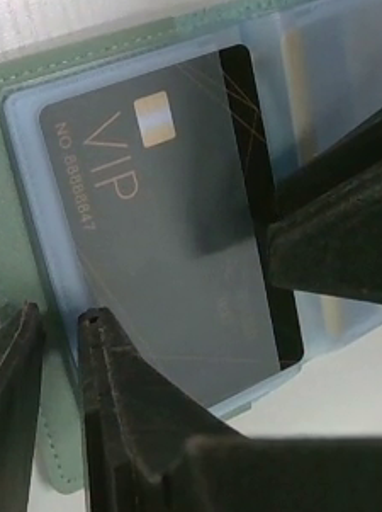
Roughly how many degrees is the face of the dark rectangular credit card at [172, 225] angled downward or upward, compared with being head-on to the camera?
11 degrees down.
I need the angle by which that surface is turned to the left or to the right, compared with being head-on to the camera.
32 degrees right.
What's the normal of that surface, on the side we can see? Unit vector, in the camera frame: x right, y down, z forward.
[0.54, 0.20, -0.82]
